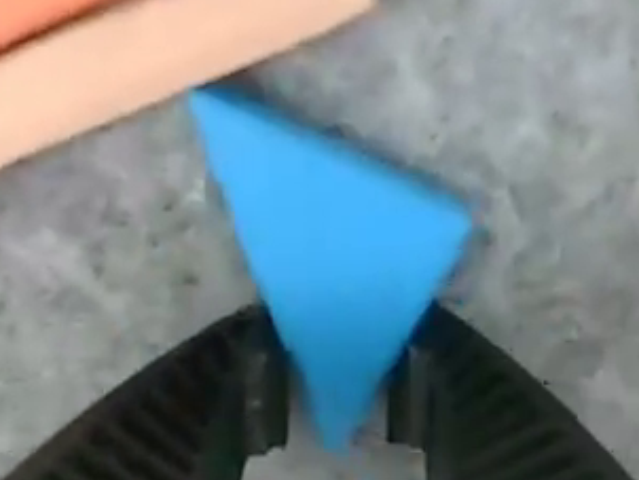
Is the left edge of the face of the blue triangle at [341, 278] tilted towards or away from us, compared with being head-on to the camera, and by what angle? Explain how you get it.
Normal (right, down, forward): (-0.04, 0.48, -0.88)
Result: 1 degree away from us

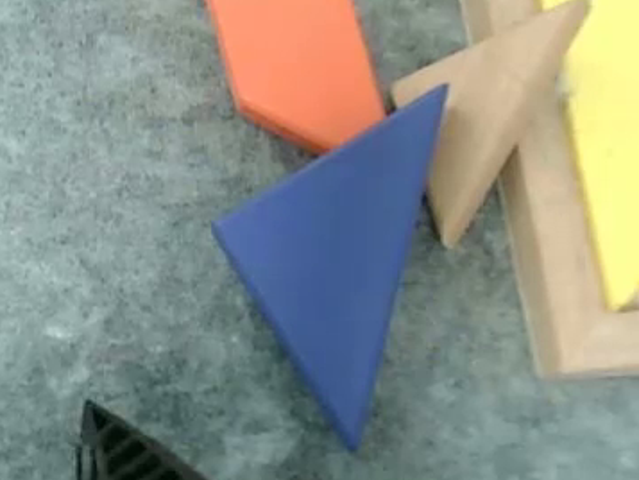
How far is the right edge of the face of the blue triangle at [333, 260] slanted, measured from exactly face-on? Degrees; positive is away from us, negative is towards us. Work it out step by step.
Normal (right, down, forward): (0.12, -0.16, -0.98)
Result: 8

